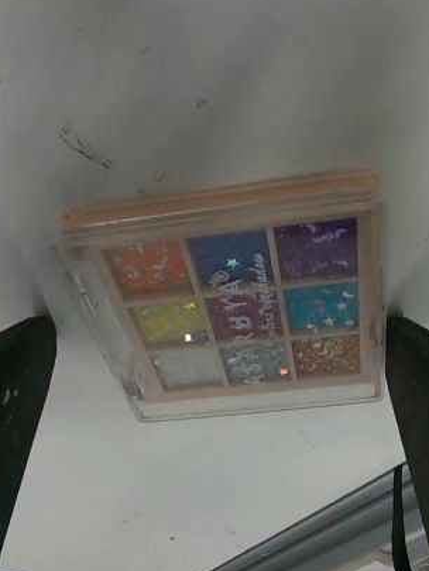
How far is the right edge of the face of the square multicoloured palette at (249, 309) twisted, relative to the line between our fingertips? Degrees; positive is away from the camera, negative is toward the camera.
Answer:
-1
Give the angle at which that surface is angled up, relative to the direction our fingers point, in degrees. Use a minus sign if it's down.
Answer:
8
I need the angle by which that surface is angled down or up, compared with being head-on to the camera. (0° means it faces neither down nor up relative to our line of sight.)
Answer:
Down by 47°.
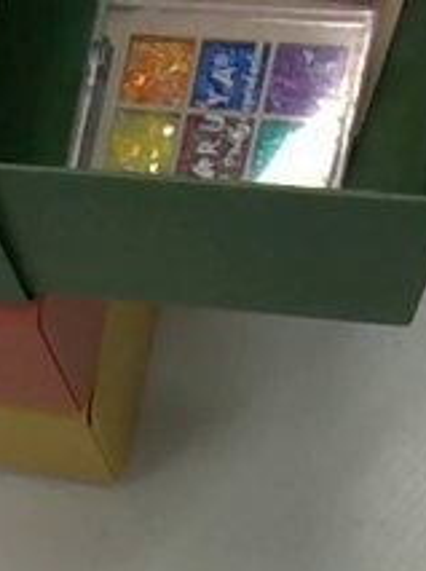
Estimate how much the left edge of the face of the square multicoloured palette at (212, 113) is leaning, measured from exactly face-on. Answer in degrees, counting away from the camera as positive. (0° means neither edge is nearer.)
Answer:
6
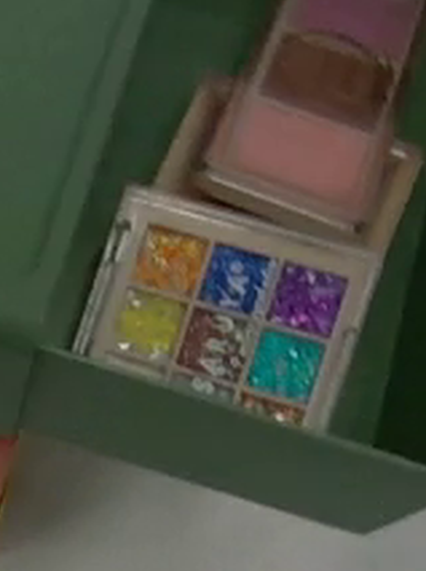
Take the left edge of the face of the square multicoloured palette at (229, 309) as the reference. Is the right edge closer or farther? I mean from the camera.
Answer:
Farther.
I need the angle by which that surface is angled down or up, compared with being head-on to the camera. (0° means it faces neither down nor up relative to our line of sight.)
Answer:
Up by 15°.
